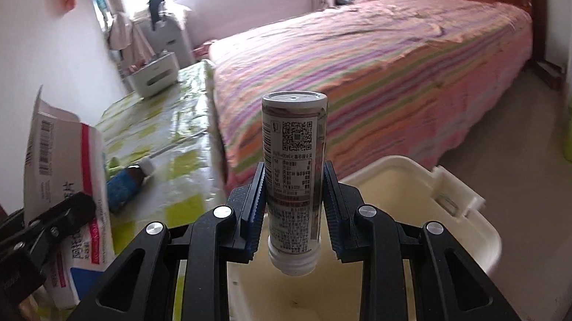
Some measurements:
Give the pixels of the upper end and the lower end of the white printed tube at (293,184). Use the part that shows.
(291,91) and (294,275)
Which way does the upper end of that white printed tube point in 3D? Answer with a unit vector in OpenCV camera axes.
(-0.02, -0.90, -0.43)
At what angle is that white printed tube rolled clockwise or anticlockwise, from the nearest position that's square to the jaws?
Anticlockwise by 1 degree.
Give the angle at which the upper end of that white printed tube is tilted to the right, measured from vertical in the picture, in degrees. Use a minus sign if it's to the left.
-1
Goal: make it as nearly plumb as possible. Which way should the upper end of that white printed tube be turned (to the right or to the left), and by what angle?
Turn it to the left by 17 degrees.
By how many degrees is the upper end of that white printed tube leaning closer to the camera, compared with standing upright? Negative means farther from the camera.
-13
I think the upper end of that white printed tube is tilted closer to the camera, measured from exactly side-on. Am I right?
Yes.
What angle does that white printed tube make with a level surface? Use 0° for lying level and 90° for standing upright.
69 degrees.
